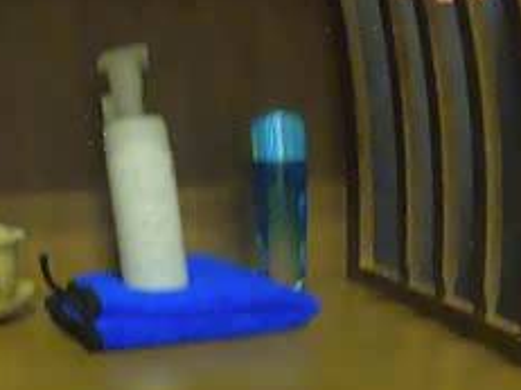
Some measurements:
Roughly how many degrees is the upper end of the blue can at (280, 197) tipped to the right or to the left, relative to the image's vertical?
1 degree to the left

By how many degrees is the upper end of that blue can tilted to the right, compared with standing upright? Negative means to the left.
1

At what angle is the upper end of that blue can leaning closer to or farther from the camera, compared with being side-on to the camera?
12 degrees closer to the camera

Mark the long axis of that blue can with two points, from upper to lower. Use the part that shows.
(276, 109) and (279, 286)

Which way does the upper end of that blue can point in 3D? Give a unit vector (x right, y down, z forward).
(0.01, -0.98, -0.21)

